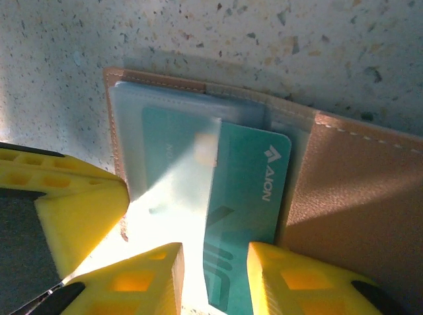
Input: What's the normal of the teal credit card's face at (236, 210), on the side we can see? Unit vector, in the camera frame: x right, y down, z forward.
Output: (-0.53, 0.32, -0.78)
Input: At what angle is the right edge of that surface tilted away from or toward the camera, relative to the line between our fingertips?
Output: toward by 32°
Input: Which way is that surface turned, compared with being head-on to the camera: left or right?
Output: left
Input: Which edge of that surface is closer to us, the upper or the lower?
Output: upper
